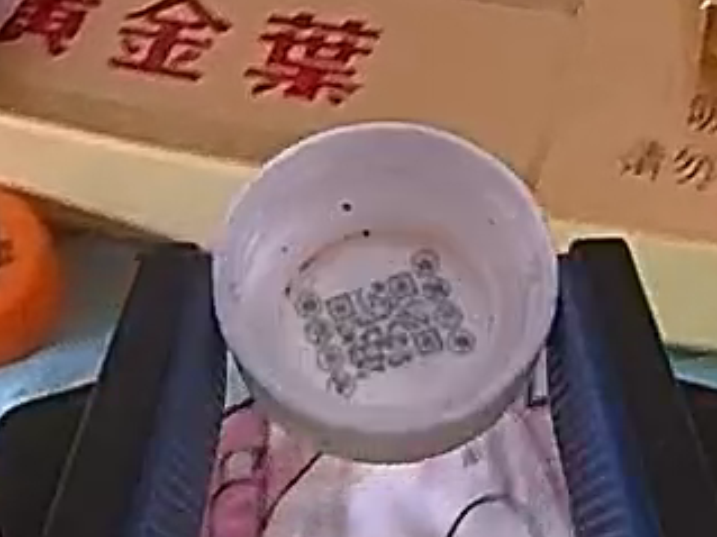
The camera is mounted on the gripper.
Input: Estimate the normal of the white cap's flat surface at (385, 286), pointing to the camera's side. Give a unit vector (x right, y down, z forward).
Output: [-0.12, -0.35, -0.93]
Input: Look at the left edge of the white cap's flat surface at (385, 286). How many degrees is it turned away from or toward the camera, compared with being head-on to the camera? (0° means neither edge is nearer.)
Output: 6 degrees away
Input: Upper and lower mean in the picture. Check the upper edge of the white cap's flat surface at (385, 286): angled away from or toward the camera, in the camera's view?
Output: away
